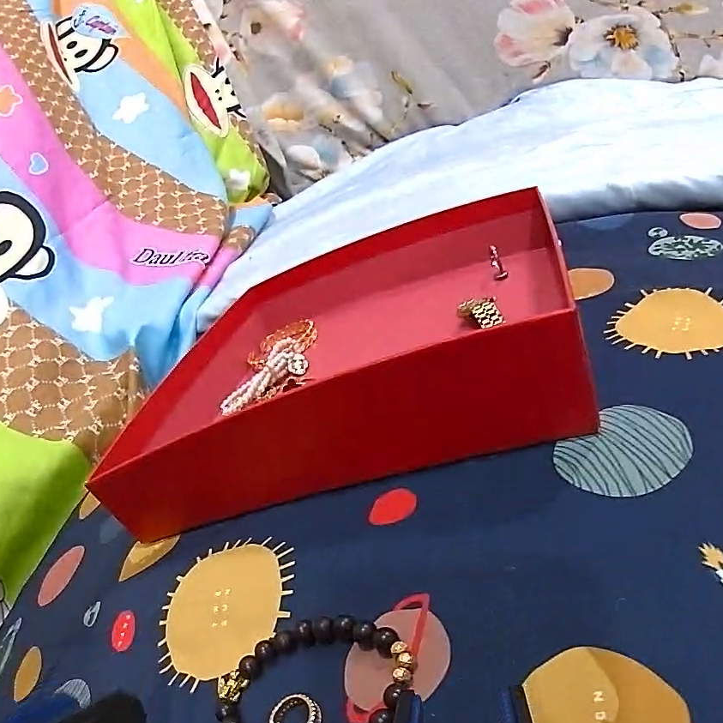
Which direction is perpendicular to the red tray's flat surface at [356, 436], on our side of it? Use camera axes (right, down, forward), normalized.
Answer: [-0.19, 0.52, -0.83]
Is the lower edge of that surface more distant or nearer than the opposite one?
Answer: More distant
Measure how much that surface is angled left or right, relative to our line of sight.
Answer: 14° left
